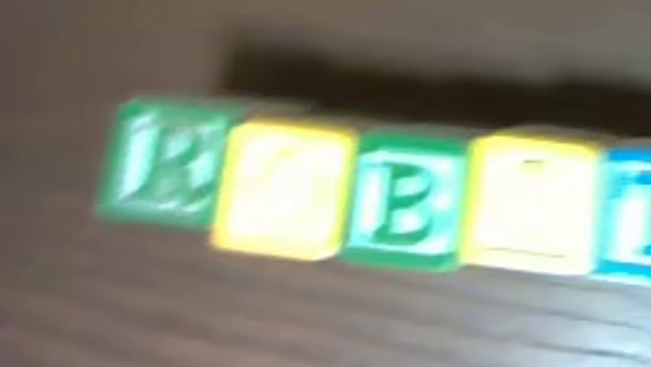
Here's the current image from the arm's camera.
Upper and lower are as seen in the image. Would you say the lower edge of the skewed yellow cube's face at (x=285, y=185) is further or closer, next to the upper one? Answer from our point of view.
Further
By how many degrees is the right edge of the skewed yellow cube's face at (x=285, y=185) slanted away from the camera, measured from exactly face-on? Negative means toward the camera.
-35
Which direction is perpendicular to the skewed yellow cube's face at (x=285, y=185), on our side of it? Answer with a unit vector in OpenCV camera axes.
x=-0.53, y=0.13, z=-0.84
